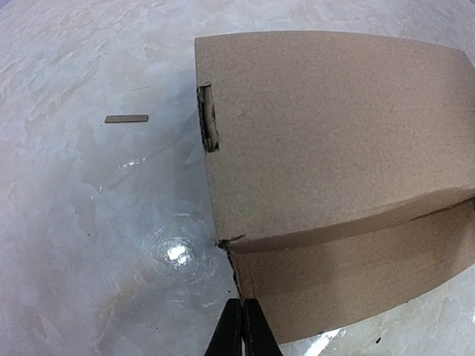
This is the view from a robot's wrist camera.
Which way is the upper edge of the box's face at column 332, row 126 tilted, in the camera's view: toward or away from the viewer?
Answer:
away
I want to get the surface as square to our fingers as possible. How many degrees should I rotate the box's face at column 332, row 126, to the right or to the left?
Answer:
turn it left by 3°
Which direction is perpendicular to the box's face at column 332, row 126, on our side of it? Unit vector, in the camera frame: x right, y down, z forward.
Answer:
[0.03, -0.32, -0.95]
